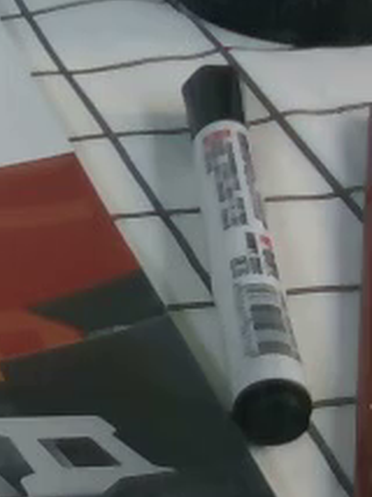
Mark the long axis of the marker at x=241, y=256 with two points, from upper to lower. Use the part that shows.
x=205, y=67 and x=277, y=444
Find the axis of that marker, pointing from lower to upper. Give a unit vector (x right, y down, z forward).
x=-0.09, y=-0.58, z=0.81
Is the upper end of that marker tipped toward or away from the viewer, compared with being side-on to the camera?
away
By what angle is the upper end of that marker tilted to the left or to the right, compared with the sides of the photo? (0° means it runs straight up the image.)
left by 11 degrees
